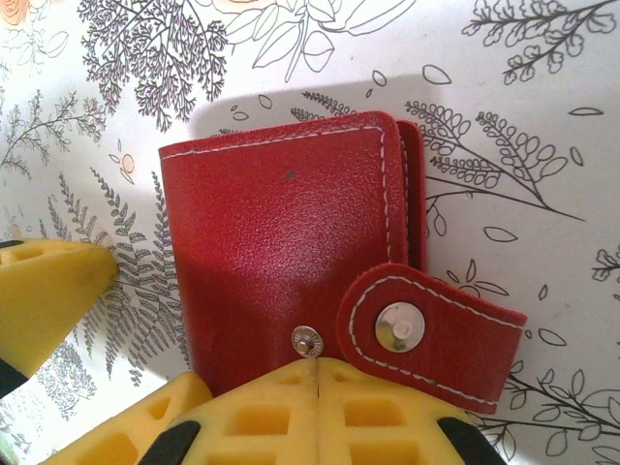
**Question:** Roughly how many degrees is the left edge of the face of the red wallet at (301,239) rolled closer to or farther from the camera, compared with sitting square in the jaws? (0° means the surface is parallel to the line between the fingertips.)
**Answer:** 28° farther

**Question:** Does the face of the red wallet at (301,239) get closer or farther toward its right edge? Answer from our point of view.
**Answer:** Closer

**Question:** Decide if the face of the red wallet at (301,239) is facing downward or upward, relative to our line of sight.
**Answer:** Down

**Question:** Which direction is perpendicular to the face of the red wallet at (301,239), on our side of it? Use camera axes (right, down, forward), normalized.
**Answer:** (-0.47, 0.17, -0.87)

